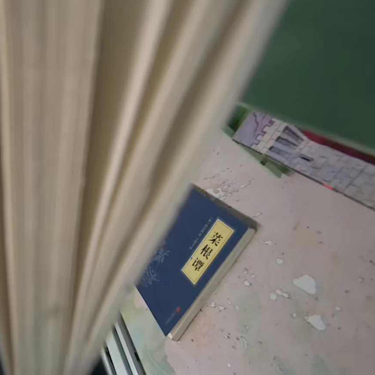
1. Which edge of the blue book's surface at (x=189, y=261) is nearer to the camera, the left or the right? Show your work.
Normal (right, down, forward): [-0.59, -0.38, -0.71]
Result: the right edge
